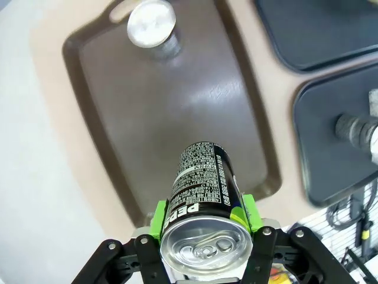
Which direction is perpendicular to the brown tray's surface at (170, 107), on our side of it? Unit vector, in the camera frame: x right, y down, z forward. (-0.03, 0.25, -0.97)
